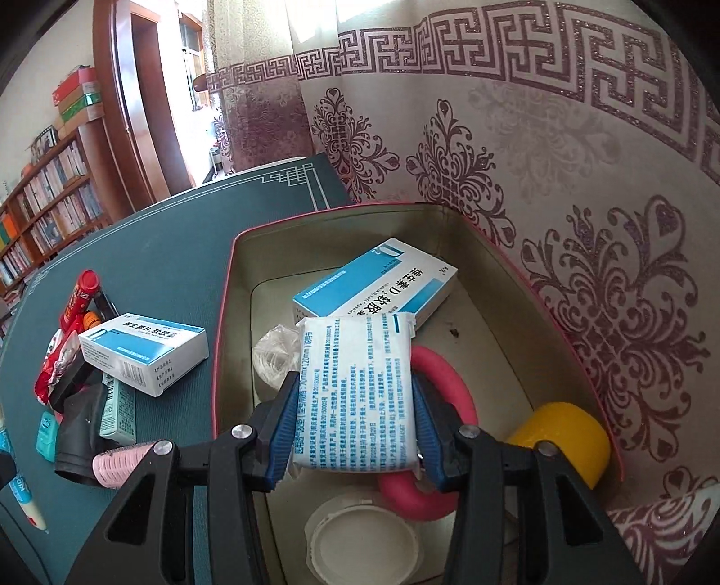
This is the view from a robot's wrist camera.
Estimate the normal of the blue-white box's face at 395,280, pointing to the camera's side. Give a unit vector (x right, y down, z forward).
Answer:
x=0.03, y=-0.66, z=-0.75
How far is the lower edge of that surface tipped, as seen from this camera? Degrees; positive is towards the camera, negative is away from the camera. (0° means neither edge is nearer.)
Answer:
44
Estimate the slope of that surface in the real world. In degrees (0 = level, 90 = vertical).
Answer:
4°
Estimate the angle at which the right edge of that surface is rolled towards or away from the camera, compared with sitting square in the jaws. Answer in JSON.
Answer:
{"direction": "away", "degrees": 1}
